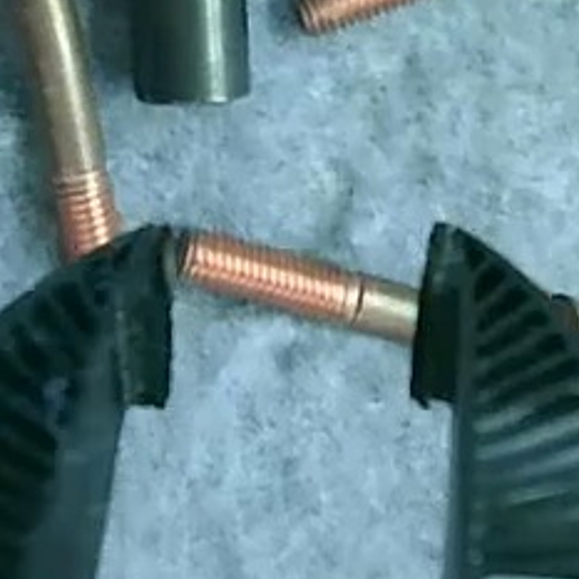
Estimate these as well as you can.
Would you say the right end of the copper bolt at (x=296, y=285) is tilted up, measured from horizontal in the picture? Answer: no
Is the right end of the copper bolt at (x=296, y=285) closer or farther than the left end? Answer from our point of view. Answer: farther
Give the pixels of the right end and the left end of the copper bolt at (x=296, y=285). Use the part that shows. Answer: (x=417, y=319) and (x=176, y=253)
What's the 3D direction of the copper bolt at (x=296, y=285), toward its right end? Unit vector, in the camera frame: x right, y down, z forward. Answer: (0.94, 0.25, 0.24)
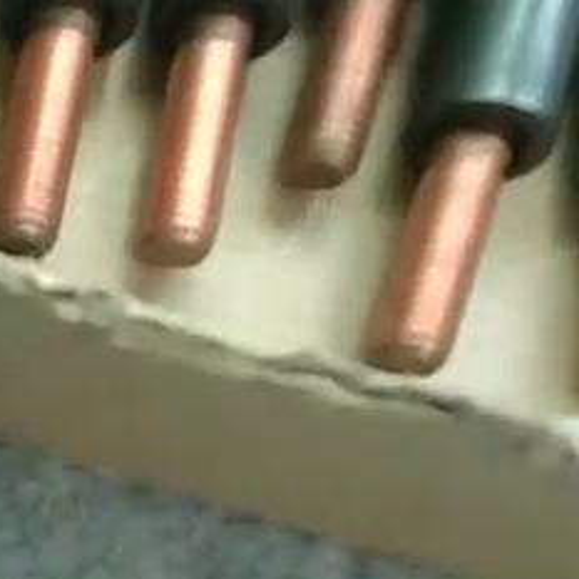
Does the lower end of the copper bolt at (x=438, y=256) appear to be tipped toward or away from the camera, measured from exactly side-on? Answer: toward
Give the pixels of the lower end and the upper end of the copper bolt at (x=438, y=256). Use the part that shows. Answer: (x=399, y=373) and (x=479, y=132)
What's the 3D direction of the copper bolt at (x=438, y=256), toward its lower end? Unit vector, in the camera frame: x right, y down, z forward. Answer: (-0.25, 0.89, -0.38)
